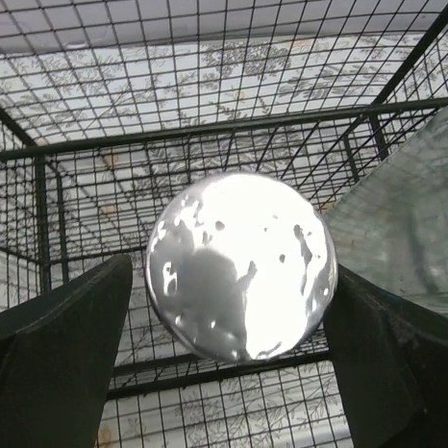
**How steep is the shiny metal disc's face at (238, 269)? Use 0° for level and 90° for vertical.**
2 deg.

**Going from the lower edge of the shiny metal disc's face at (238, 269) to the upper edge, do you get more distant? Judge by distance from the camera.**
Yes.

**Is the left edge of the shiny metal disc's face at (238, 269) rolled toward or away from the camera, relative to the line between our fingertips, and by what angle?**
Toward by 5 deg.

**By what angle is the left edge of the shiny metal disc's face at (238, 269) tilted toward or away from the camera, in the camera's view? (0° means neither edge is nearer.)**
Toward by 6 deg.

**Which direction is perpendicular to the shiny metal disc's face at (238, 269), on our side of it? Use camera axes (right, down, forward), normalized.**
x=0.07, y=-0.27, z=-0.96

